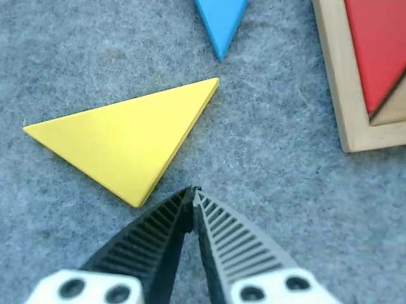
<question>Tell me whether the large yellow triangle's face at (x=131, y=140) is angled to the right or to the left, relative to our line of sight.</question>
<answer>Left.</answer>
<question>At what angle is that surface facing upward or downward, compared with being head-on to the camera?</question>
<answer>9 degrees up.</answer>
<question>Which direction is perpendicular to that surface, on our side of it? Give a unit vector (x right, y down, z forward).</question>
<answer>x=-0.12, y=-0.10, z=-0.99</answer>
